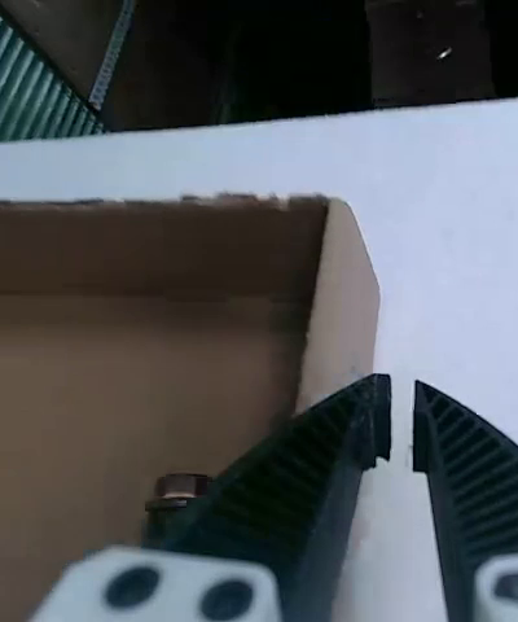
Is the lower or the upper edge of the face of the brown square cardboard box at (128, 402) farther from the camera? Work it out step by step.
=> Normal (right, down, forward): (-0.39, -0.37, -0.84)
Result: Upper
